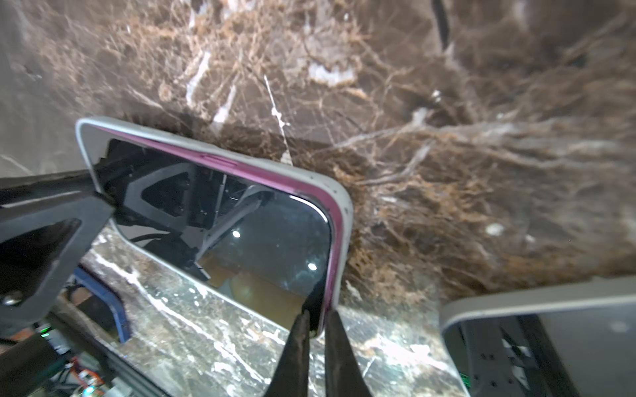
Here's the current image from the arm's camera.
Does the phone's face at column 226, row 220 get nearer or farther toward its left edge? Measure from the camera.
farther

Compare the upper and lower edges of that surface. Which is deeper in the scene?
the lower edge

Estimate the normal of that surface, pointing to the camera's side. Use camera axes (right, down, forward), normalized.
[-0.38, 0.38, -0.85]

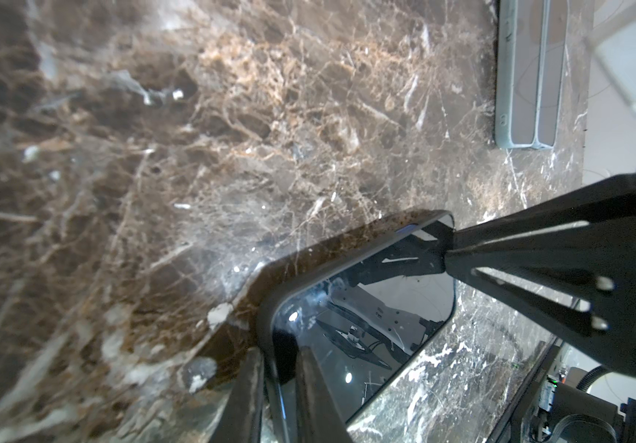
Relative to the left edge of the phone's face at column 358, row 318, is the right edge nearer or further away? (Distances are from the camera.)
further away

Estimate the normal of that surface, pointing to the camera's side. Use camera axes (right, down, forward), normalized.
[0.67, 0.03, -0.74]

